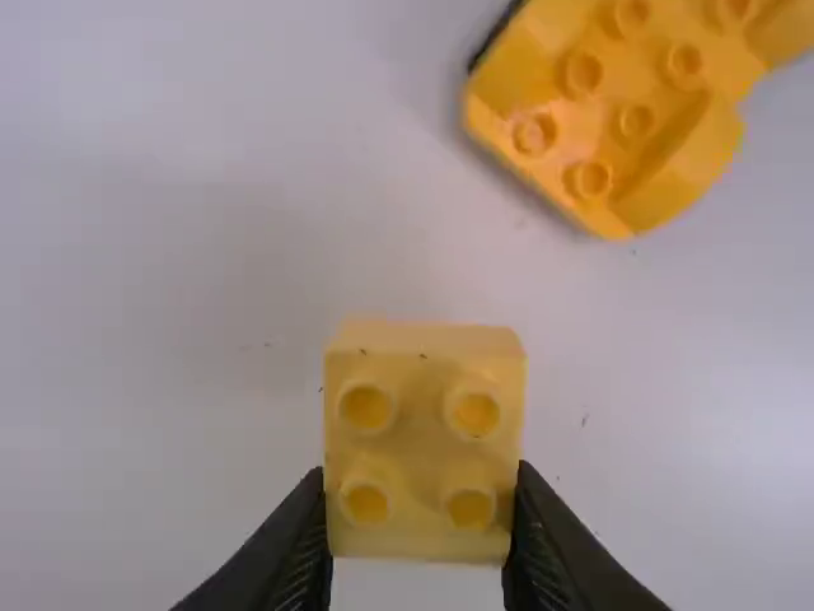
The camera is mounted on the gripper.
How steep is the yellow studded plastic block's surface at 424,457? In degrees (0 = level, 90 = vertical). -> 3 degrees
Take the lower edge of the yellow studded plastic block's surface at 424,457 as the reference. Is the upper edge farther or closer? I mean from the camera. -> Closer
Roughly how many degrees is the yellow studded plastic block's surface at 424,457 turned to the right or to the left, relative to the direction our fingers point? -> 0 degrees
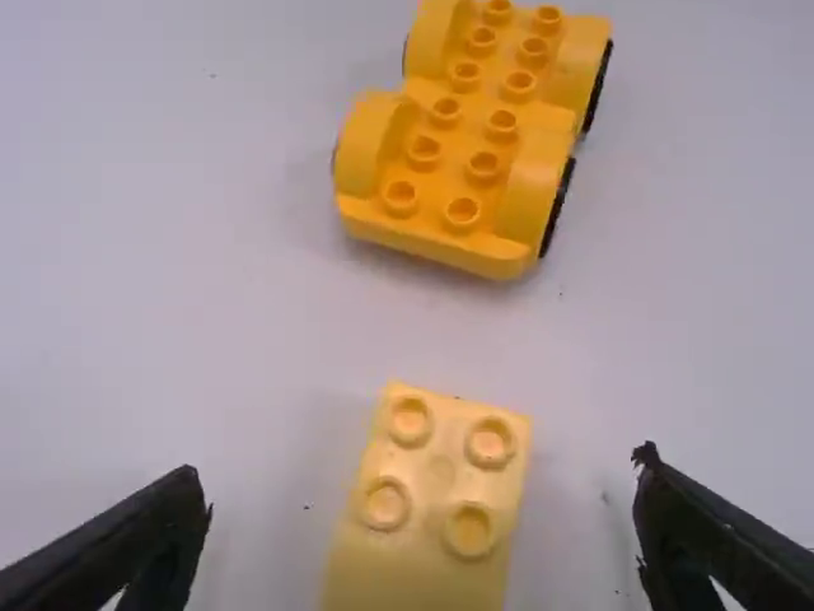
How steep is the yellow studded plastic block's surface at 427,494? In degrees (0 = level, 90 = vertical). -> 3 degrees
